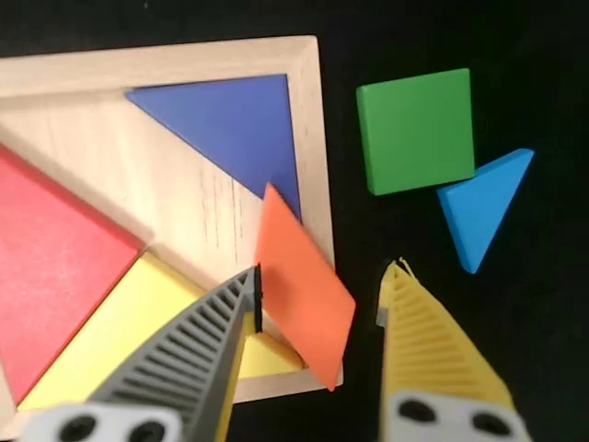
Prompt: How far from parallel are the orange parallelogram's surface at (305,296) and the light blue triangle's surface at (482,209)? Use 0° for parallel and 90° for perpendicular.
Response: 3 deg

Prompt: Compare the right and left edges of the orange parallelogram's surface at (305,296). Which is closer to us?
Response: the left edge

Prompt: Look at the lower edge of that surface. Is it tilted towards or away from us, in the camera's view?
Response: away from us

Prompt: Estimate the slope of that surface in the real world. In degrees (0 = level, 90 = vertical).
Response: 2 deg

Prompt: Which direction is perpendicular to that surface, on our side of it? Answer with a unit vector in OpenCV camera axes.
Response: x=0.15, y=0.21, z=-0.97

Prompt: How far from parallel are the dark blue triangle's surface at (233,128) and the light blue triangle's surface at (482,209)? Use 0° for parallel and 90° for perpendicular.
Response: 4 deg

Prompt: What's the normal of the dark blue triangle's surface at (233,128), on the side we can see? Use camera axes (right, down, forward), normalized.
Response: x=0.08, y=0.30, z=-0.95

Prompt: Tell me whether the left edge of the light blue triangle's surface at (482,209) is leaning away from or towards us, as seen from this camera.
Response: towards us

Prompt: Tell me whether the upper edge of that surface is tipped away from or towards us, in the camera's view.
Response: towards us

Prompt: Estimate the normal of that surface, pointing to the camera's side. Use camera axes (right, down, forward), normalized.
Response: x=0.14, y=0.26, z=-0.96

